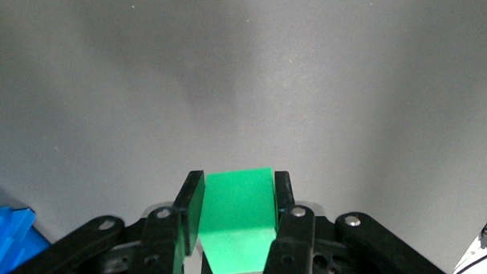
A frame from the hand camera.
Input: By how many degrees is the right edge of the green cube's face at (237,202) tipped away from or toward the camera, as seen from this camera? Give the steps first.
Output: Normal (right, down, forward): [-0.14, -0.73, -0.67]
Result: 11 degrees toward the camera
